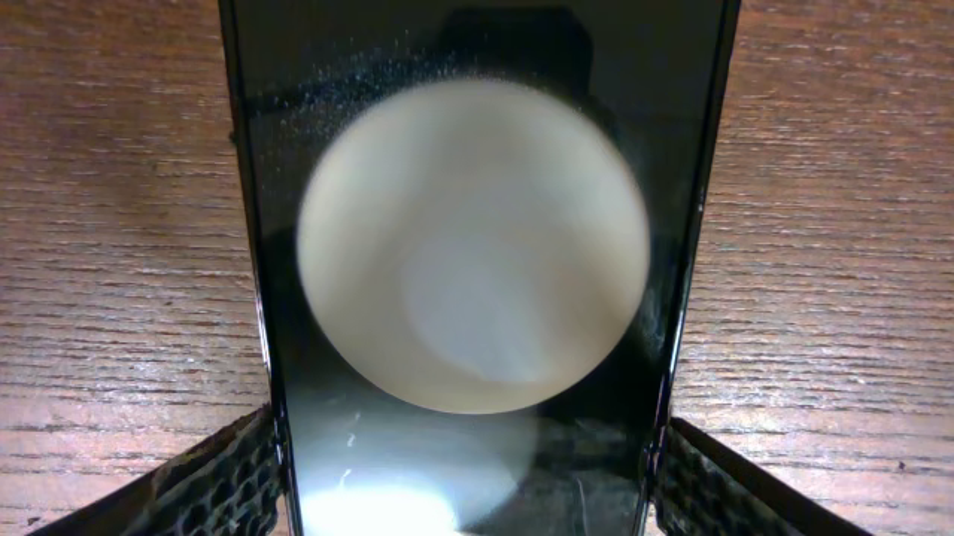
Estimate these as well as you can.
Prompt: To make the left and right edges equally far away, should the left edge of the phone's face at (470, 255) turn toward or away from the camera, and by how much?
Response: turn it 1 degree toward the camera

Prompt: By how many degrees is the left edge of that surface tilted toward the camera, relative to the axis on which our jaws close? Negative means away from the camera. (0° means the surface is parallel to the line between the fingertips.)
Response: 0

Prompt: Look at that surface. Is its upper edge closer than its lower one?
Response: yes

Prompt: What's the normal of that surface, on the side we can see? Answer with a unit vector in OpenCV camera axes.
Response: x=0.00, y=0.31, z=-0.95

